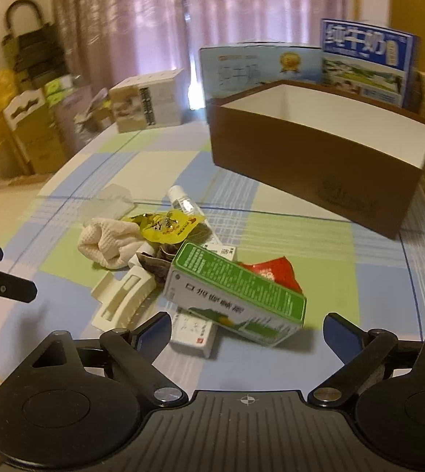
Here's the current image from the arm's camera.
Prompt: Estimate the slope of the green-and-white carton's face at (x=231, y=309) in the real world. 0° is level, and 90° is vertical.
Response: 84°.

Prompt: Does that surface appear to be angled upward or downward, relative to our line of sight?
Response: Down.

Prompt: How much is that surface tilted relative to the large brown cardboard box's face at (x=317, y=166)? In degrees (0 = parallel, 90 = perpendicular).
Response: 25°.

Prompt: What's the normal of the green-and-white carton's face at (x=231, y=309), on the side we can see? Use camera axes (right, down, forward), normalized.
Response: [-0.31, 0.61, -0.72]

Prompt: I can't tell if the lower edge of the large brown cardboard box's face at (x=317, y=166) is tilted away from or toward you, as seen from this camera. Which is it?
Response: Away.

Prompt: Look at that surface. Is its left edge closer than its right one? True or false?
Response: False.

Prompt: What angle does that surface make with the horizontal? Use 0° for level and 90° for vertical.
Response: 89°.

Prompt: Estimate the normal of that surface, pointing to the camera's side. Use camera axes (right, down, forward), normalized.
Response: [-0.66, 0.59, -0.46]

